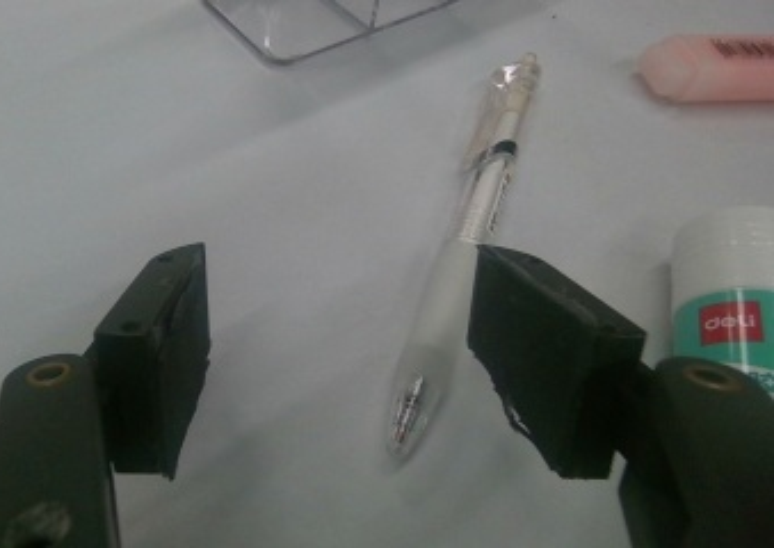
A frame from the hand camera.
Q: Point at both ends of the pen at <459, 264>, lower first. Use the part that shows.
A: <395, 456> and <527, 53>
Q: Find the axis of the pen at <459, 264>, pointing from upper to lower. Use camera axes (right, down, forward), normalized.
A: (-0.31, 0.75, -0.58)
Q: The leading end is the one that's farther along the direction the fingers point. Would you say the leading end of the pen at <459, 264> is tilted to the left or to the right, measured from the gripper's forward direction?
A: right
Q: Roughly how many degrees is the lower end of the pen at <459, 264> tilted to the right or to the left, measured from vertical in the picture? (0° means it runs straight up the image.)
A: 18° left
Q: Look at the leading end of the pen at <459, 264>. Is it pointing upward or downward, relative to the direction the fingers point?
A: up
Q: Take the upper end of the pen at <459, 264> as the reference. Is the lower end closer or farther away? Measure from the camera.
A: closer
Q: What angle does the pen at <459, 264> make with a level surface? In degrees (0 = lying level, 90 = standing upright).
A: 0°
